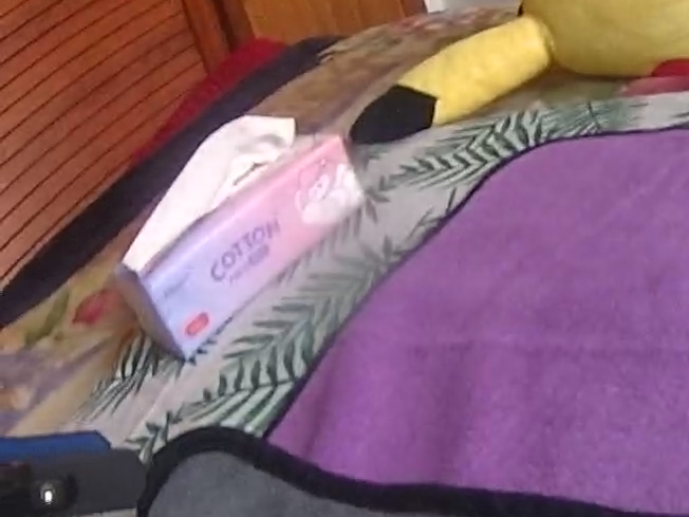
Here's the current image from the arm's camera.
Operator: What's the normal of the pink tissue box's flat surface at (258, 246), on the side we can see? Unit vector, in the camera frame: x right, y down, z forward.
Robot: x=0.52, y=0.11, z=-0.85
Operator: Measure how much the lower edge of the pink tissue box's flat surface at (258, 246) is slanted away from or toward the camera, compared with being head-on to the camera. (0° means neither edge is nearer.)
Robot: Away by 6°.
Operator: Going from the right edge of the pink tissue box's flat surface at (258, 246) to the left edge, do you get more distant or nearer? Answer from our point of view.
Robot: Nearer.
